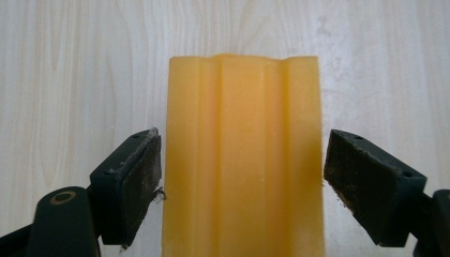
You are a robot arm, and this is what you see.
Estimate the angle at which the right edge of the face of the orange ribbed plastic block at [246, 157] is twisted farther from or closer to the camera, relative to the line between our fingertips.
2 degrees closer
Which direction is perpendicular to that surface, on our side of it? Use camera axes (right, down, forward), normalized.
(-0.03, -0.12, -0.99)
